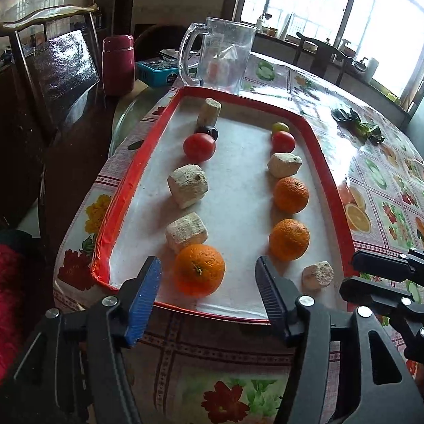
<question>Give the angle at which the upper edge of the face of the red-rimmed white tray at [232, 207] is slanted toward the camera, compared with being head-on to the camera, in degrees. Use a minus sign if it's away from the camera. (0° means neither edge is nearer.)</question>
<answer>-37</answer>
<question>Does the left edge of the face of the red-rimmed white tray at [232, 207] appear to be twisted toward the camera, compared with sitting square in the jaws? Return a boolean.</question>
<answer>True</answer>
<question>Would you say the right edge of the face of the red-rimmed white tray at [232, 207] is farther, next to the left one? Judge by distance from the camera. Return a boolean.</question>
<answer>True</answer>
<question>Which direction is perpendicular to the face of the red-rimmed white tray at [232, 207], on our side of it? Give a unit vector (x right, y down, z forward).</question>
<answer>x=0.19, y=-0.56, z=-0.80</answer>
